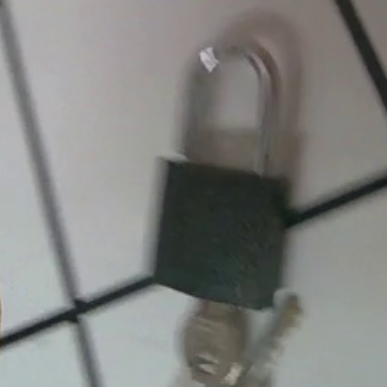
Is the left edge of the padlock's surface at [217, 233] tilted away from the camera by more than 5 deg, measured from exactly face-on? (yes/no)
yes
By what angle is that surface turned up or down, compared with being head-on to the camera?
down by 6 deg
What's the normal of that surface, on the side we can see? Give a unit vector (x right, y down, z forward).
[-0.52, 0.04, -0.85]
